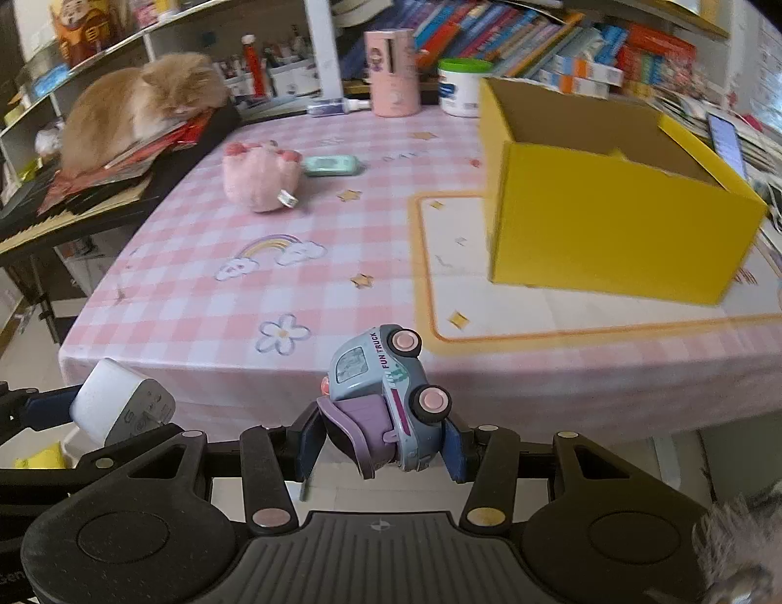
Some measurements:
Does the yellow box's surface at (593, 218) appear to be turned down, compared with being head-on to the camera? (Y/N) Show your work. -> Normal (right, down, forward): x=-0.15, y=0.73, z=-0.67
Result: Y
